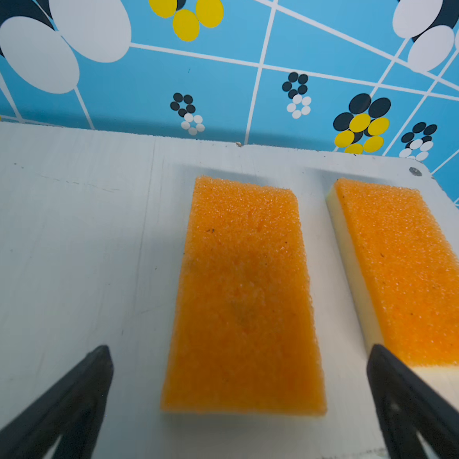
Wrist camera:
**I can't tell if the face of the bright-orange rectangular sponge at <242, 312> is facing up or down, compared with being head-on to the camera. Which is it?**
up

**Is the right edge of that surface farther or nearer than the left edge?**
farther

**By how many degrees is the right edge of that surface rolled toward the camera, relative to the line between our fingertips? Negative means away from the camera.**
-9

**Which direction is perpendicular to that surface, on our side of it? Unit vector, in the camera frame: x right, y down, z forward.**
x=0.14, y=-0.57, z=-0.81

